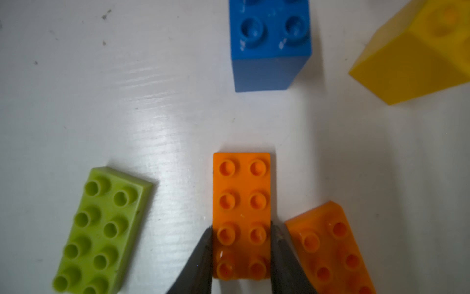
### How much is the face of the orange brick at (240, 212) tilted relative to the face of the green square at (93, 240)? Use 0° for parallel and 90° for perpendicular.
3°

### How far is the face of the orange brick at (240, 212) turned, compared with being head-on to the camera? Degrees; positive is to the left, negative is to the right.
-2

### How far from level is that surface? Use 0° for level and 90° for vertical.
3°

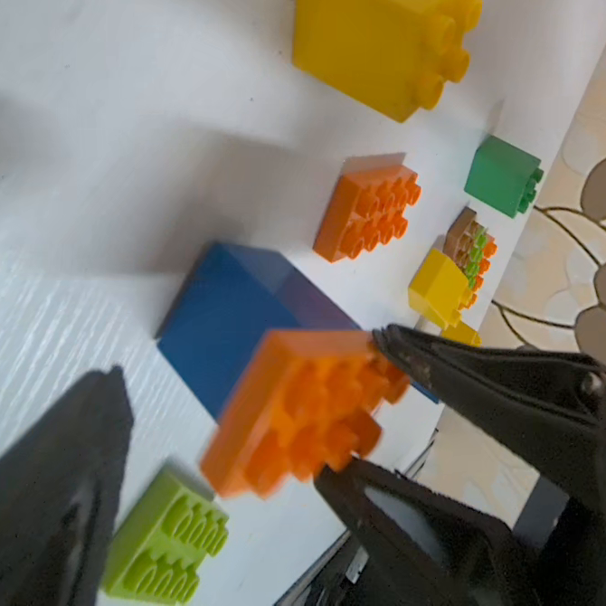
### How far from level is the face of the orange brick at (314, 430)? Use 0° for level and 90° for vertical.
14°

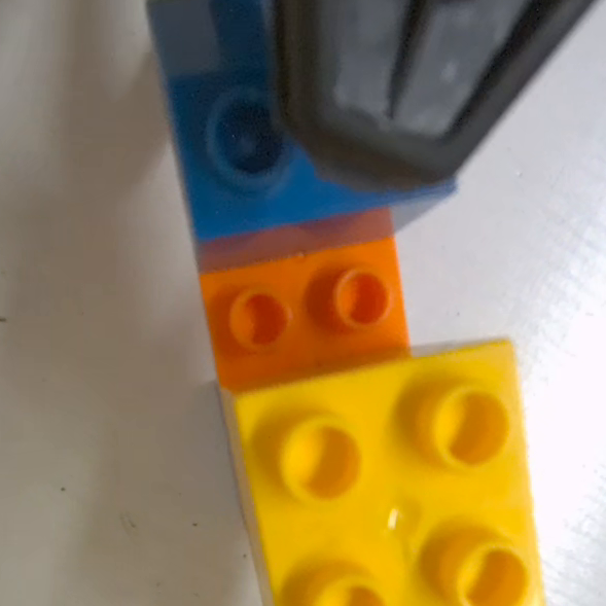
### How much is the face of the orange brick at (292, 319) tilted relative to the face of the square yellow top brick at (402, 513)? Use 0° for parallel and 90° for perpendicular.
6°

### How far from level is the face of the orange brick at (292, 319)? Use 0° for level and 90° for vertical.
10°

